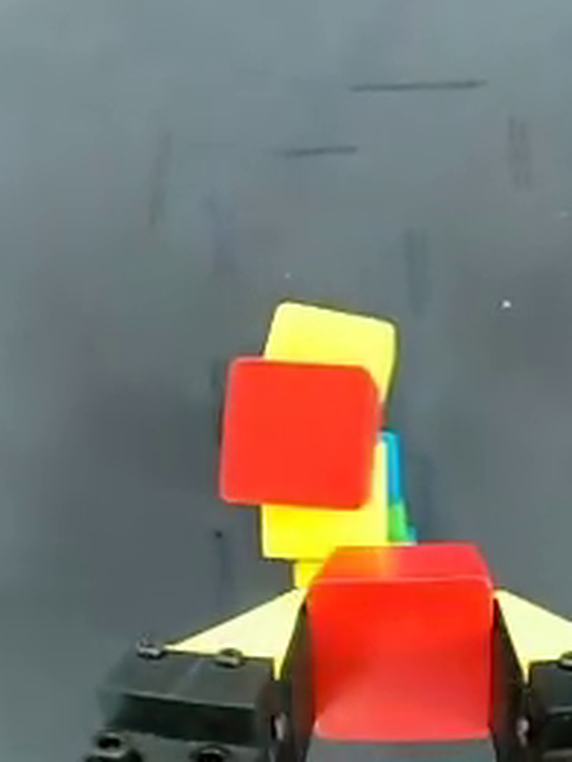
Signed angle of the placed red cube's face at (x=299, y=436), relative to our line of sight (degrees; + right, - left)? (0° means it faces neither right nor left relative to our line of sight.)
-8
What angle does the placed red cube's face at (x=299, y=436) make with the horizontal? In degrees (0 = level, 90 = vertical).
3 deg
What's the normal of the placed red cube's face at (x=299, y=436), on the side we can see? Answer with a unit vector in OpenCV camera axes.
x=-0.16, y=-0.15, z=-0.98
